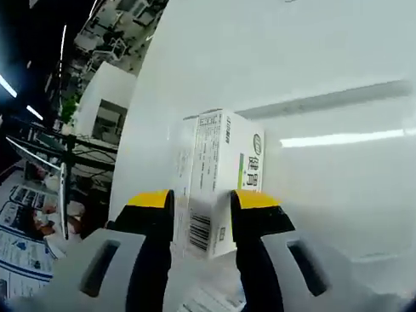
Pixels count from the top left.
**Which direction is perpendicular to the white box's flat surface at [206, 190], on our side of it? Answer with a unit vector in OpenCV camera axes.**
[-0.68, -0.12, -0.72]

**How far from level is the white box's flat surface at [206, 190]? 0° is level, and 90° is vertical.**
1 deg

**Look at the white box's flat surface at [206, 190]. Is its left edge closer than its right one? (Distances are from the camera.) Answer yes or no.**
No

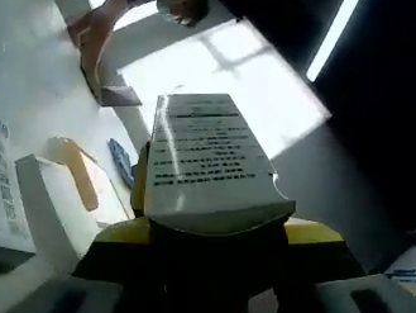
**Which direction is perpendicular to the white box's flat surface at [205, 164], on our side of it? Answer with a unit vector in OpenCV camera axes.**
[-0.04, -0.81, -0.58]

